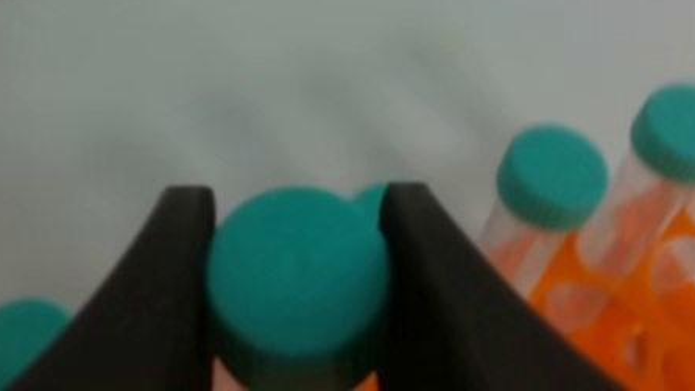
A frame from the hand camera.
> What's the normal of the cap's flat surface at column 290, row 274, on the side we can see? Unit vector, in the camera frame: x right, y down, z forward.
[0.08, -0.56, -0.83]
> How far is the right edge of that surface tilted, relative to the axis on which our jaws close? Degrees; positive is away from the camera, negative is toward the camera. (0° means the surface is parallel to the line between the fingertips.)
1
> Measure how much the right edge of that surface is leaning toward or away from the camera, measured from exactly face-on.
2 deg away.
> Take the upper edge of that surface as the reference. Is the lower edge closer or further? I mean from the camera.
Closer.
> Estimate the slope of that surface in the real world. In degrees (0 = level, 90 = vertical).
3 deg.
